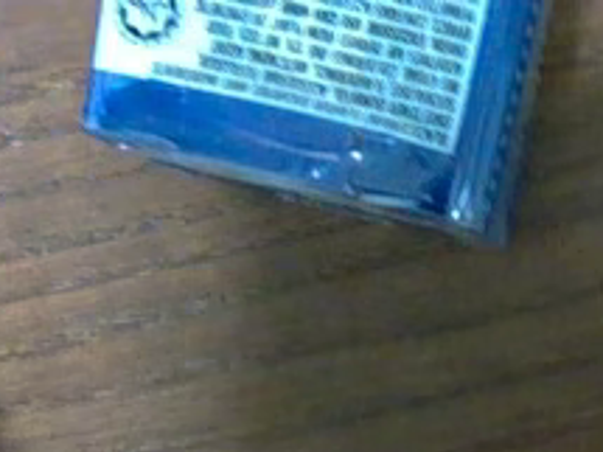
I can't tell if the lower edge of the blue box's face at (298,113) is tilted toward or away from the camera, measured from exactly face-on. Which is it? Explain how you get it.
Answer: Normal (right, down, forward): [-0.37, -0.14, -0.92]
Result: toward
